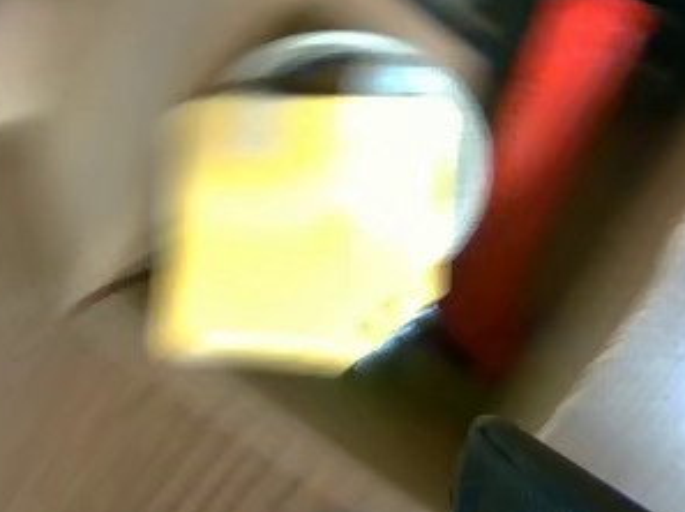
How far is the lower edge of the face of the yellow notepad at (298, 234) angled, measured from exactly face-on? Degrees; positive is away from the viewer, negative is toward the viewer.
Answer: 7
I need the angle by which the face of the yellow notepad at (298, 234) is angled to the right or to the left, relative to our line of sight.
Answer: 18° left
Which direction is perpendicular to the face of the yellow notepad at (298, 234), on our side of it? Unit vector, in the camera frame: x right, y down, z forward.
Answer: x=-0.25, y=0.14, z=-0.96
